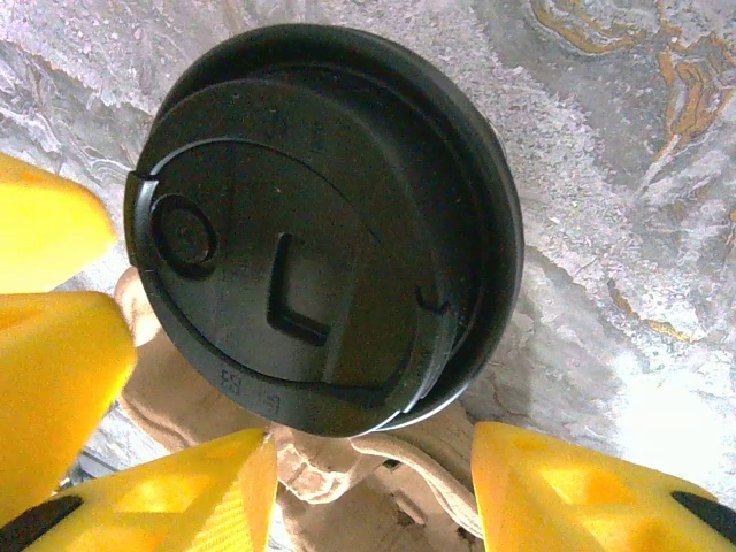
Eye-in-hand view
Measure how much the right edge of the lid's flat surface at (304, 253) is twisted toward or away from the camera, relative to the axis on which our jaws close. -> Toward by 24 deg.
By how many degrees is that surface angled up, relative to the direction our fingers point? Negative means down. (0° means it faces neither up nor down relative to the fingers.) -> 2
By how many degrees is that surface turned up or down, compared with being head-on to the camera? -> Down by 23 deg.
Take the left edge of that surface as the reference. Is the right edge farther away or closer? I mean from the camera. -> Closer.
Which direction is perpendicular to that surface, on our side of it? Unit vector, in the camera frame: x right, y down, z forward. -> (-0.40, 0.37, -0.84)
